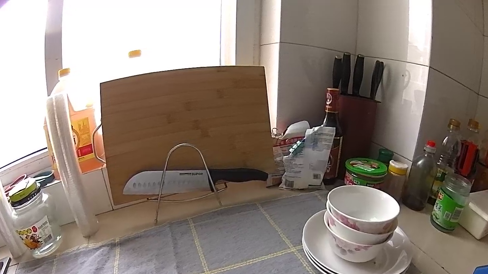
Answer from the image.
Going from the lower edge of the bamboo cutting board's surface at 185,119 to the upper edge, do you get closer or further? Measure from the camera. Further.
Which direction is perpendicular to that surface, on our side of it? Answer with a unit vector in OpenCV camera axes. [0.34, -0.08, -0.94]
